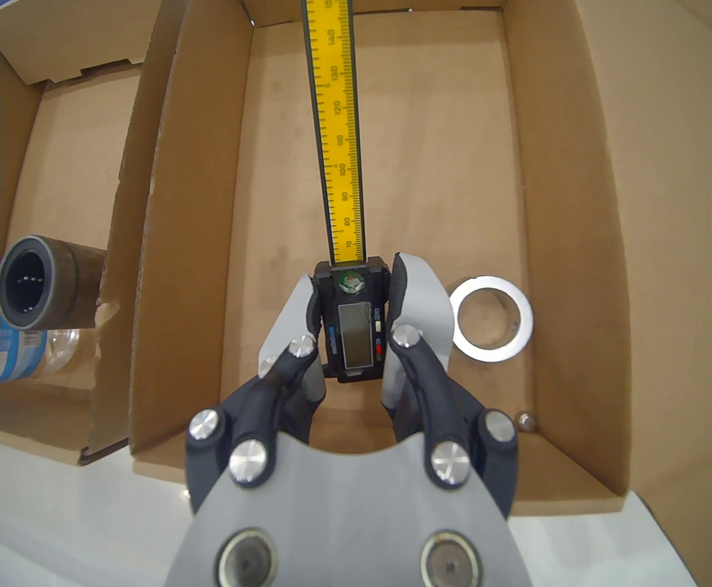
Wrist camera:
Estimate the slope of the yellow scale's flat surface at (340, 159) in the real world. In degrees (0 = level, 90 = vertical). 35 deg
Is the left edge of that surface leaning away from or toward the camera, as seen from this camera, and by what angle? 3 deg toward the camera
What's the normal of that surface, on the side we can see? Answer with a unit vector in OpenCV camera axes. x=0.10, y=0.49, z=-0.87
